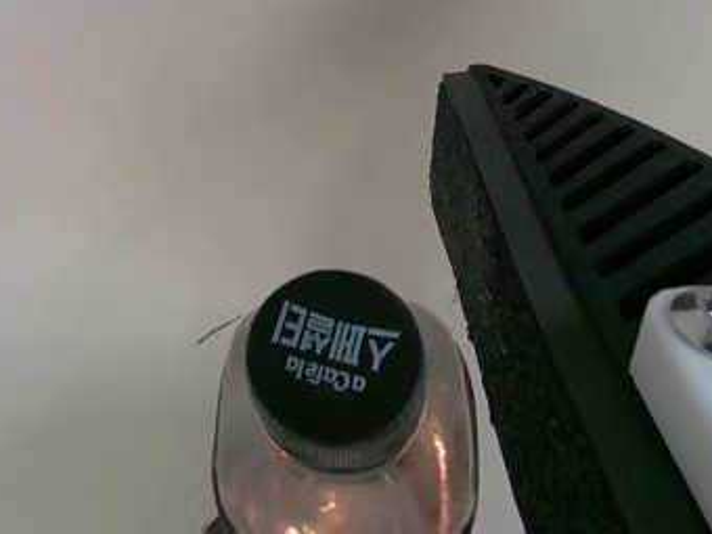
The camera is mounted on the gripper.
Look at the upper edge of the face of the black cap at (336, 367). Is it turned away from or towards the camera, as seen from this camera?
Away from the camera
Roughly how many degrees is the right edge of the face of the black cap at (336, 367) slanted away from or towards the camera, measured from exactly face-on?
Towards the camera by 4°
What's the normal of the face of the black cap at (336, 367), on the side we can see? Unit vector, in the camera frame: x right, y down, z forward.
[-0.05, -0.40, -0.91]
